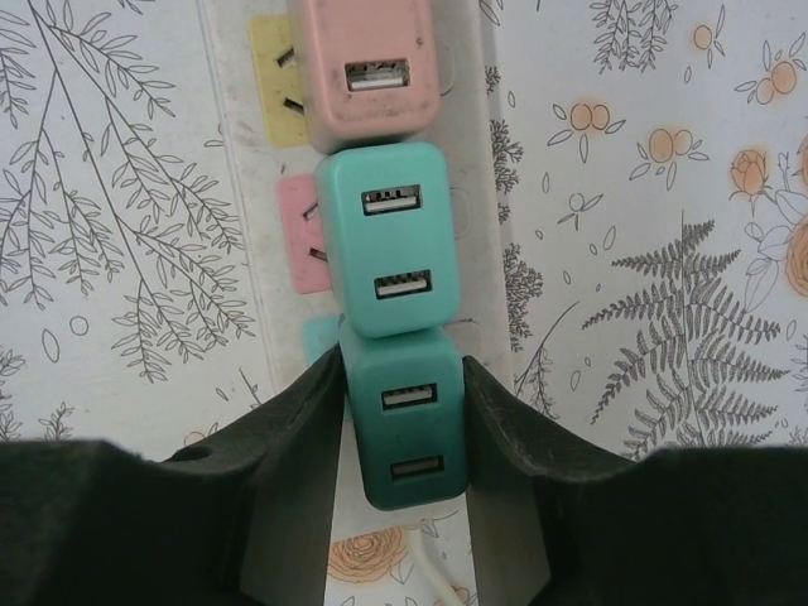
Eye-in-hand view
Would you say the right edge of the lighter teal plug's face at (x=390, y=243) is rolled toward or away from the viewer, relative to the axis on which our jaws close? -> Away
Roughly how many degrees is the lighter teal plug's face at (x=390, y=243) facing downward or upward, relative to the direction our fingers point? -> Up by 37°
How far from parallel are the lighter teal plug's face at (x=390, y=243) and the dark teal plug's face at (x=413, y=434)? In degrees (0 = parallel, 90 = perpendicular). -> 2°
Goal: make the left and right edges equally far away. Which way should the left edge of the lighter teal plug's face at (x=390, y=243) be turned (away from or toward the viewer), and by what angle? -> Turn it away from the viewer by 8°
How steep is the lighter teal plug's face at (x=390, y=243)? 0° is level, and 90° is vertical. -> 3°
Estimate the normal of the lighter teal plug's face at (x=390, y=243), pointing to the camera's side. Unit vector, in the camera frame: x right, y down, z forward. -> x=0.16, y=0.23, z=-0.96
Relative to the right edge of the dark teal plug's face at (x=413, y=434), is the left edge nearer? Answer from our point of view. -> Yes
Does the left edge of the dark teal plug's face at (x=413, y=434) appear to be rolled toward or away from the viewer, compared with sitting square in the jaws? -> Toward
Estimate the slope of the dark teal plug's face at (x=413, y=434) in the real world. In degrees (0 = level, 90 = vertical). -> 3°
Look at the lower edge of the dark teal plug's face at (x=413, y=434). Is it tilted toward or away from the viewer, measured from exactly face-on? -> Away
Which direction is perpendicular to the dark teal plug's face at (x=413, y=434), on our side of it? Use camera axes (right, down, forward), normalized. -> x=0.14, y=0.19, z=-0.97
